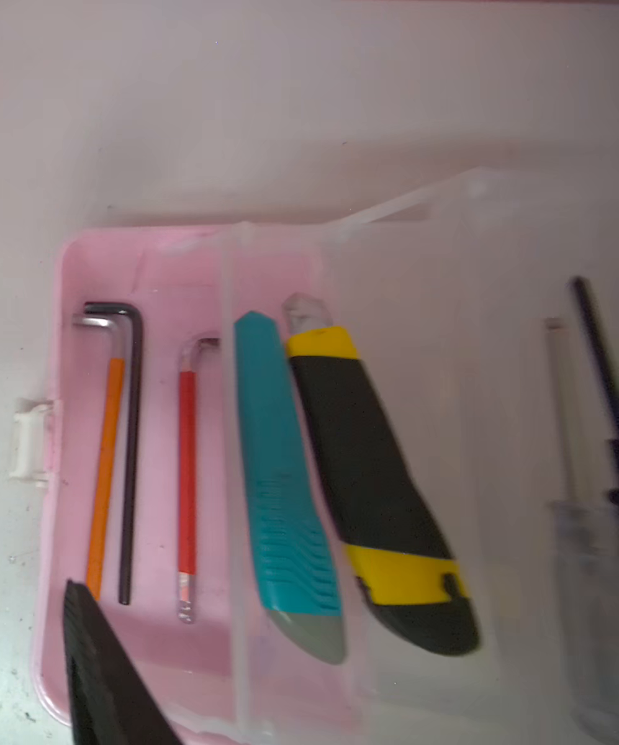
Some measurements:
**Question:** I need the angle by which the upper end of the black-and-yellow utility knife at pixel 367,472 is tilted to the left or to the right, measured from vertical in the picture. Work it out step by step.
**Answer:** Ends: upper 312,328; lower 437,655
Result: left by 21 degrees

